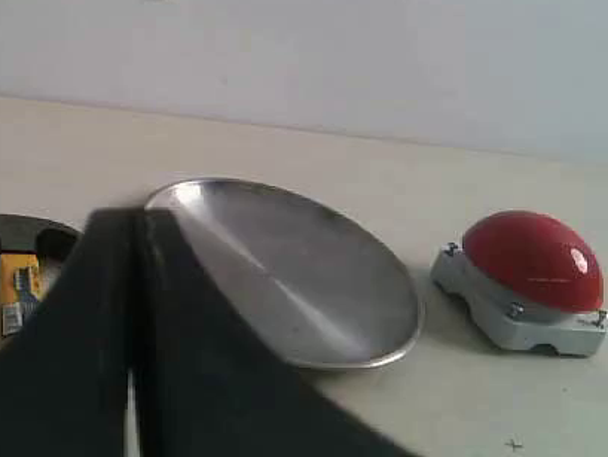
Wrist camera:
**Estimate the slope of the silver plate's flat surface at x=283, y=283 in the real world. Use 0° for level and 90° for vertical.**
1 deg

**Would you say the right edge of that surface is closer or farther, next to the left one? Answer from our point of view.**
farther

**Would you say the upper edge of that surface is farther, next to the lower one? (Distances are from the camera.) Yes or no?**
yes

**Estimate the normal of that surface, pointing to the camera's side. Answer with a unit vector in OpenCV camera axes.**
[0.29, -0.82, -0.50]

